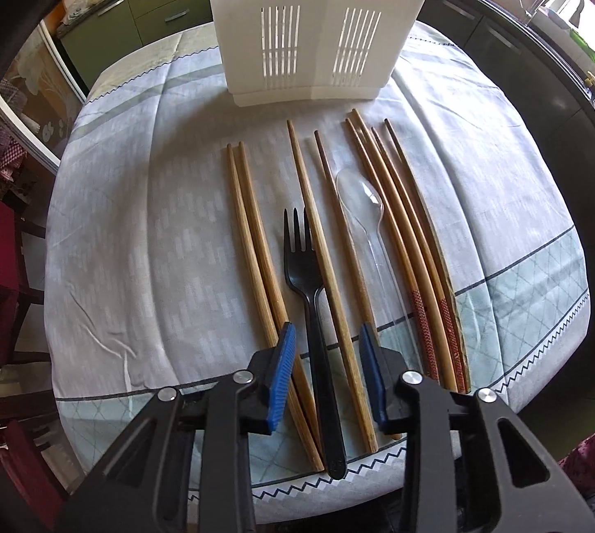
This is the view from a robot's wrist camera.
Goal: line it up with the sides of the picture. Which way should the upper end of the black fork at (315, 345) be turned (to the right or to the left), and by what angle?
turn it 10° right

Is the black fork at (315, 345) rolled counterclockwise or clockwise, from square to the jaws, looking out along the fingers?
CCW

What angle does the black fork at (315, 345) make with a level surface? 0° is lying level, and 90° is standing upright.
5°

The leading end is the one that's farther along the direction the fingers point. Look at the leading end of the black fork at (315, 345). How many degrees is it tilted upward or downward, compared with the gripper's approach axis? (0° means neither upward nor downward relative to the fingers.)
59° up

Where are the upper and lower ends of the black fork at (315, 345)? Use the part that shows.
(293, 208) and (342, 478)

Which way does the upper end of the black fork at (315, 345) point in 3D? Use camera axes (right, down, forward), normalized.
(-0.15, -0.95, 0.29)

